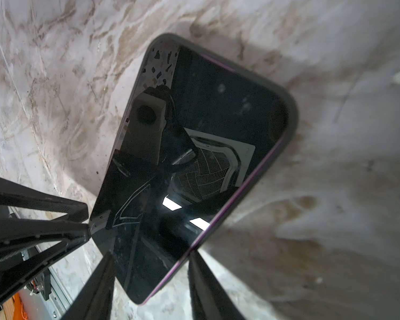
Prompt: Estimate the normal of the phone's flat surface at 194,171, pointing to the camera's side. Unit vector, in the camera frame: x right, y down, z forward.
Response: x=-0.32, y=0.15, z=-0.94

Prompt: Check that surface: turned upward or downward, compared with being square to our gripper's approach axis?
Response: up

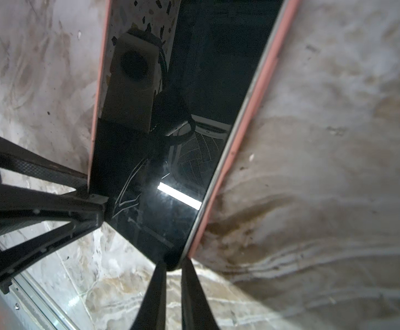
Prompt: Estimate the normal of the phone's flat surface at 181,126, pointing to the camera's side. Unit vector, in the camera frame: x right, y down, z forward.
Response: x=-0.33, y=0.21, z=-0.92

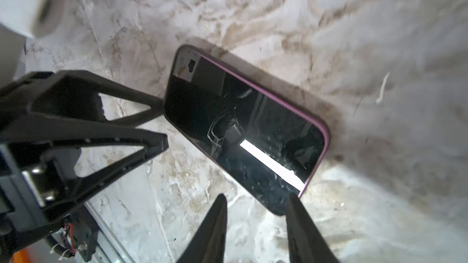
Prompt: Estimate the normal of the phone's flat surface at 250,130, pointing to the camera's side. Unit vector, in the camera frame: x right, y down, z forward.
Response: x=-0.55, y=0.22, z=-0.81

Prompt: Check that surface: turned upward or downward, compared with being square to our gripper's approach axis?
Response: up

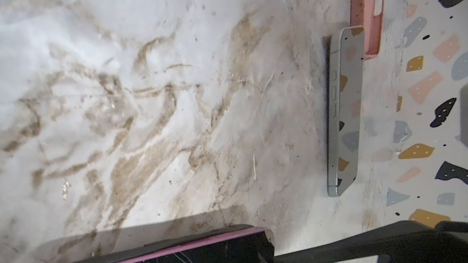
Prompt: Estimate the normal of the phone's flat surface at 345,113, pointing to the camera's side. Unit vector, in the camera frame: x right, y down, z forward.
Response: x=0.84, y=-0.10, z=-0.53

